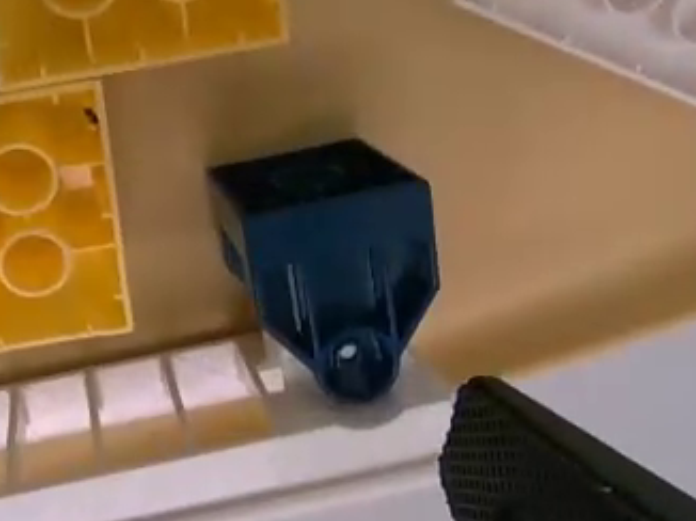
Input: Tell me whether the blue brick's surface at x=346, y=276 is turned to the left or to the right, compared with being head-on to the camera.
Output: Right.
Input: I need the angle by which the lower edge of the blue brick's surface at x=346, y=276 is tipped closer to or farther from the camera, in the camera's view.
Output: Farther by 24°.
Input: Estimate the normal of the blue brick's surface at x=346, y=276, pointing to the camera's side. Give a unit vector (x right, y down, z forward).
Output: x=0.30, y=0.36, z=-0.88
